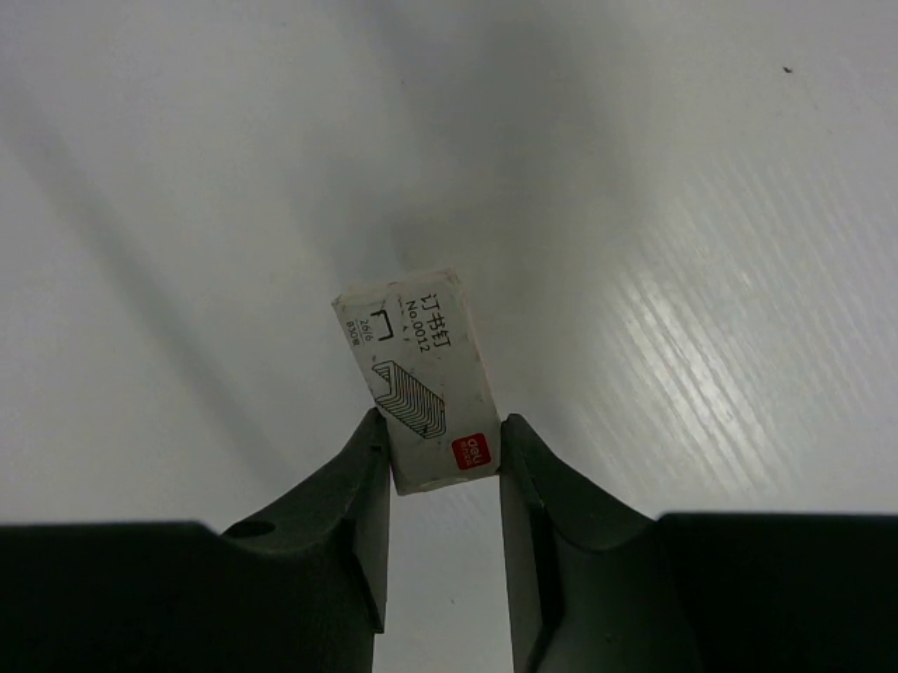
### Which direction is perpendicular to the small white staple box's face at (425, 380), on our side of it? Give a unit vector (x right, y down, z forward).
[0.00, 0.20, -0.98]

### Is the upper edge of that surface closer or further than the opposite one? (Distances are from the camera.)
Closer

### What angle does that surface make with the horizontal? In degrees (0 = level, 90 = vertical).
12°

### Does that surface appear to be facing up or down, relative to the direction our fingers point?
Up

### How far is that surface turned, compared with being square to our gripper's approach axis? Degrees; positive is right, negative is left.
1

